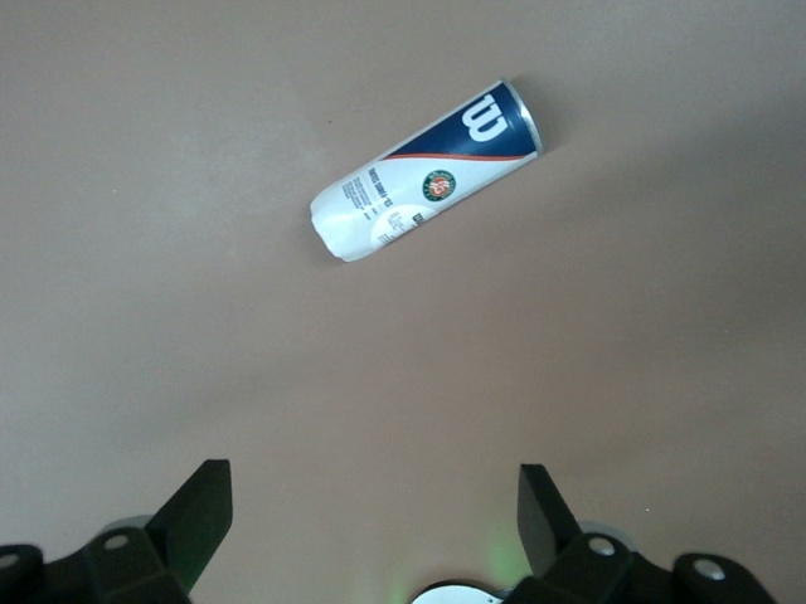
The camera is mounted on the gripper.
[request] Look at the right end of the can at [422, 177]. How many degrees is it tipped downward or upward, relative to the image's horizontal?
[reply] Upward by 32°
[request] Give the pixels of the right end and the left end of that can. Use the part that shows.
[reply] [528, 111] and [322, 239]
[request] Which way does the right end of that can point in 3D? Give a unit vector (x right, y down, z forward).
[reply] x=0.85, y=-0.48, z=-0.22
